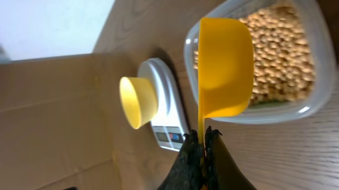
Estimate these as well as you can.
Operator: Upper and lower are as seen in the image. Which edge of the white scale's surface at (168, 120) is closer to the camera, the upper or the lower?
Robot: upper
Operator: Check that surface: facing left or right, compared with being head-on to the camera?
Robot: left
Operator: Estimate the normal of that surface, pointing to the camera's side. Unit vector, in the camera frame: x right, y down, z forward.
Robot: (-0.82, 0.33, -0.47)
